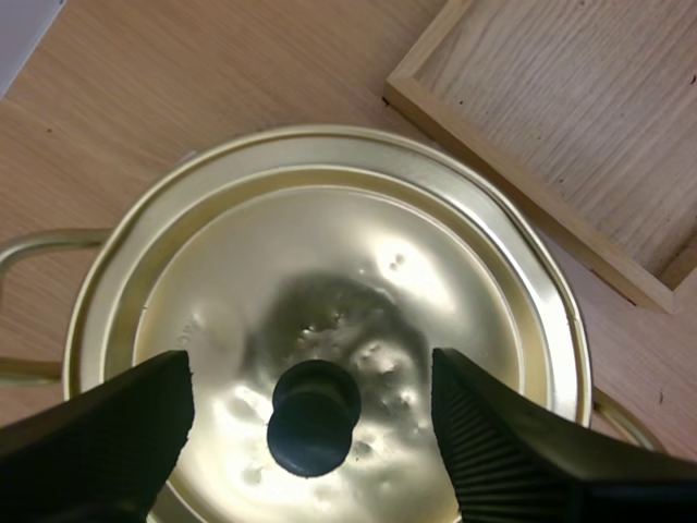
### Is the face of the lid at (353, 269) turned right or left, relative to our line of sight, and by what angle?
3 degrees left

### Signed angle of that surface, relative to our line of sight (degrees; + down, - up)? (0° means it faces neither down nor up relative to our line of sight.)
4

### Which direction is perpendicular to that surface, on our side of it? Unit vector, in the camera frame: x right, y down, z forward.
[-0.07, 0.06, -1.00]

